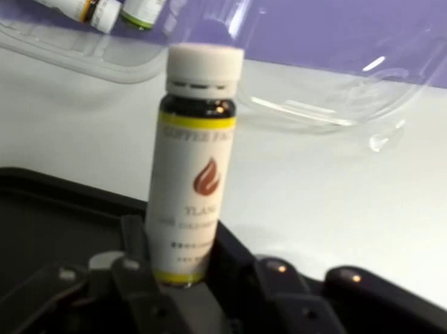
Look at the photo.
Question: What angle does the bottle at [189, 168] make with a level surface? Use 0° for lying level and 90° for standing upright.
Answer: 13°.

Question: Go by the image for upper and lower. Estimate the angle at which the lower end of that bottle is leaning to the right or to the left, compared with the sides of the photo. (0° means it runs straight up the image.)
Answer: Left by 7°.

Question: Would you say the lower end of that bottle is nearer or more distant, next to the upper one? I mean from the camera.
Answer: More distant.

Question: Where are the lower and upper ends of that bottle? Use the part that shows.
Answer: [174, 285] and [205, 44]

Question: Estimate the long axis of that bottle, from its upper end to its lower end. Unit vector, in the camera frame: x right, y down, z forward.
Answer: [-0.14, 0.96, 0.25]

